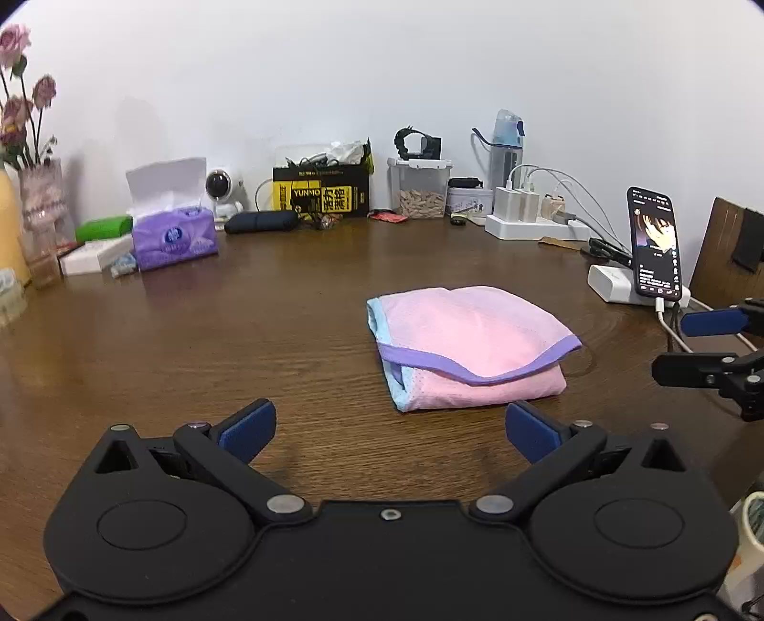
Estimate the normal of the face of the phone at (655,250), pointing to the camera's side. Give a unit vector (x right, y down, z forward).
x=-0.23, y=-0.25, z=-0.94

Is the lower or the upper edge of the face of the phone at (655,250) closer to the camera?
lower

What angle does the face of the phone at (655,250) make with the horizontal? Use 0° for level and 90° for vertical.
49 degrees

